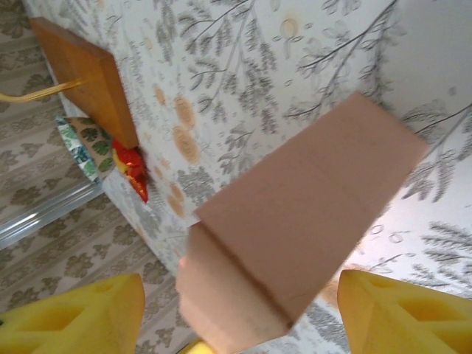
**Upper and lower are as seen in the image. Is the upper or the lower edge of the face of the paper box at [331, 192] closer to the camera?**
Lower.

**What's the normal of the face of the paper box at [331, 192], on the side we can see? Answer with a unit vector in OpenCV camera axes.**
[0.18, -0.50, -0.85]

